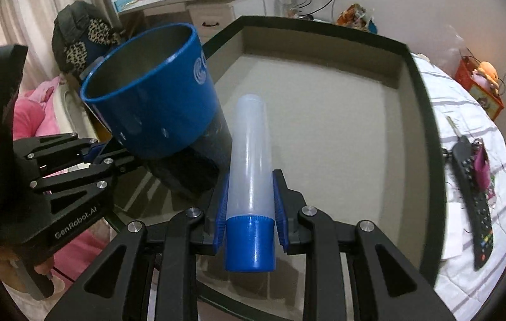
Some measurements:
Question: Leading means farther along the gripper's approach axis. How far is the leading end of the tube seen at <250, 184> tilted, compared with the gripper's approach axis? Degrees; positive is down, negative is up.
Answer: -28

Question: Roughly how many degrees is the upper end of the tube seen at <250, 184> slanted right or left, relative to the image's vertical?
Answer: 0 degrees

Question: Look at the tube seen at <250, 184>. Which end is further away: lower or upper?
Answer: The upper end

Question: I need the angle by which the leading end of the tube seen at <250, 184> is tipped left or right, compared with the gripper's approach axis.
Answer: 0 degrees

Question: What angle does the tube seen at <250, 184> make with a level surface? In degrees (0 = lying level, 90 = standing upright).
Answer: 7 degrees

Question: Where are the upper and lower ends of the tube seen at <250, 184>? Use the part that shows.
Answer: <250, 94> and <250, 272>

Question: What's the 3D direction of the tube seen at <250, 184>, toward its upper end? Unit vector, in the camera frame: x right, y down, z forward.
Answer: (-0.01, -0.80, 0.60)

